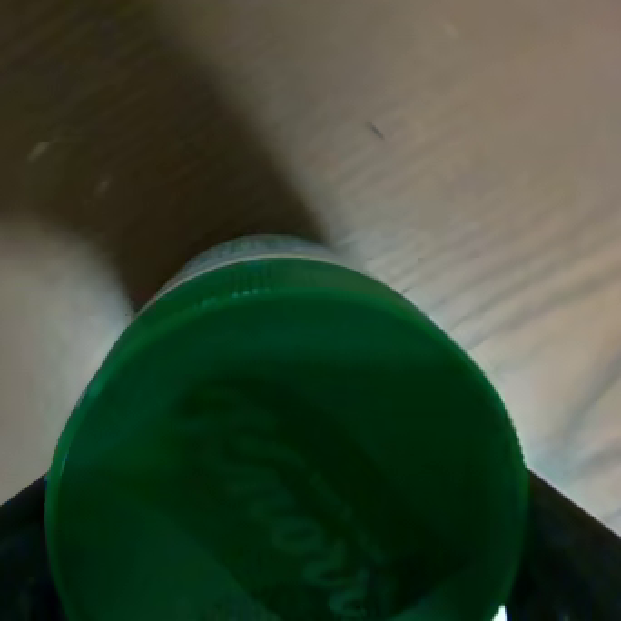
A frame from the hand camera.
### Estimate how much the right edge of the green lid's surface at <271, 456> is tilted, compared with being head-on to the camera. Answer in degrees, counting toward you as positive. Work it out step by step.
Normal (right, down, forward): (0.10, 0.14, -0.99)
Result: -2

